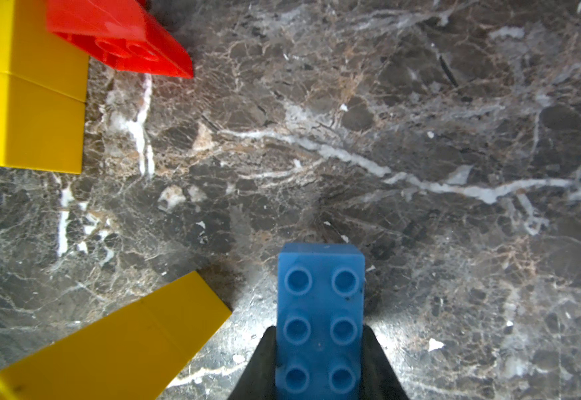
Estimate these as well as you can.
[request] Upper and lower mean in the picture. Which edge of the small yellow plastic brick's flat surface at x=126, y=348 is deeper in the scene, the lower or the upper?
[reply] upper
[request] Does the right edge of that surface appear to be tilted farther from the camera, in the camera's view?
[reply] yes
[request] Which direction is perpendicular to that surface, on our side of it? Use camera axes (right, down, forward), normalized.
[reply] [0.70, -0.70, -0.15]
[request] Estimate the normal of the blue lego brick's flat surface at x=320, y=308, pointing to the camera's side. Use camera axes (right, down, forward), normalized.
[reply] [-0.11, -0.02, -0.99]
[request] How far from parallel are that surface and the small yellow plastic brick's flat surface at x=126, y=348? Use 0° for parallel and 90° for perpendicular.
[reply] 85 deg
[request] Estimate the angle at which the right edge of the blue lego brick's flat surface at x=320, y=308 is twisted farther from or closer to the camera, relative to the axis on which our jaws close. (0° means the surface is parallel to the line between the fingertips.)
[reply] farther by 1 deg
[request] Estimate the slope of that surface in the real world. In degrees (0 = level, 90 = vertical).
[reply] 5 deg
